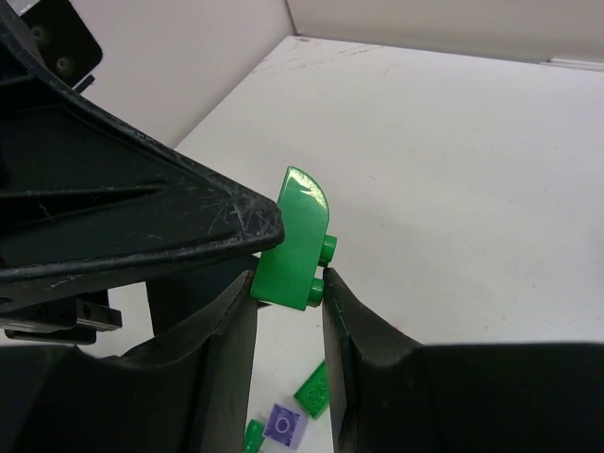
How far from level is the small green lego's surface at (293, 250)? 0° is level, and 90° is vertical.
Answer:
29 degrees.
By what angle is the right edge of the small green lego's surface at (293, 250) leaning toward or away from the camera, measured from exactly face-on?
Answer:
1 degree toward the camera.
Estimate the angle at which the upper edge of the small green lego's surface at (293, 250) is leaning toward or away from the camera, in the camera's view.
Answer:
10 degrees away from the camera.
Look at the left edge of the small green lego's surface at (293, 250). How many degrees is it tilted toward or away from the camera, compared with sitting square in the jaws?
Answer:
1 degree toward the camera.
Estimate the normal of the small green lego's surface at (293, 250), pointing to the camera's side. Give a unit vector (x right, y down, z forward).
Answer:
(0.01, -0.24, -0.97)
